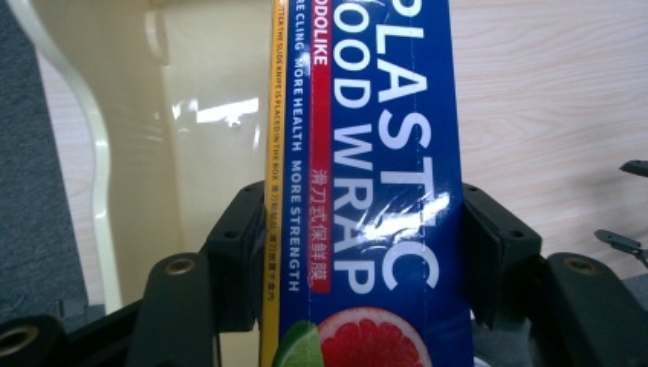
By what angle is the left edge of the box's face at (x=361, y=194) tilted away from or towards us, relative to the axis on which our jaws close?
5 degrees towards us

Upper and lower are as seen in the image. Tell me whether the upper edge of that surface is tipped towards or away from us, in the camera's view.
away from us

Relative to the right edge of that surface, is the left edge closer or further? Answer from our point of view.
closer

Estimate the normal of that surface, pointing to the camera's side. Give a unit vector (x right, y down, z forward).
x=0.08, y=-0.22, z=-0.97

